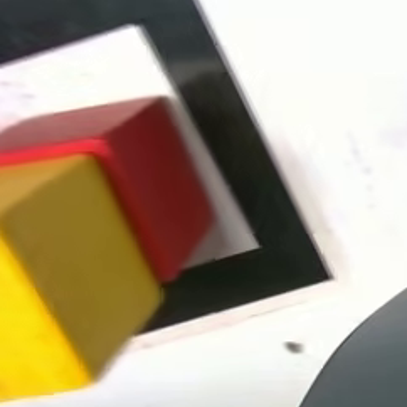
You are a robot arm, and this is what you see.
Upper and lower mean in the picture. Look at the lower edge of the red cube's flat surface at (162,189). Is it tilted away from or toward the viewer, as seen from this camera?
Toward.
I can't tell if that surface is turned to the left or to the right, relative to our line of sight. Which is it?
Right.
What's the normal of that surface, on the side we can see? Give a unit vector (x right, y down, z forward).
(0.89, -0.23, -0.39)
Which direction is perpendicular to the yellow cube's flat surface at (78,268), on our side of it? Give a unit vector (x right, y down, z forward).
(0.88, -0.19, -0.43)
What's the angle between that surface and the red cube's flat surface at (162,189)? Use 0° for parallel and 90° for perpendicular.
4°.
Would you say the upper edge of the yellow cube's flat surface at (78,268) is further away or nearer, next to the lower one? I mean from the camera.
Further away.
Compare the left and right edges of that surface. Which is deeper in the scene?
Right.
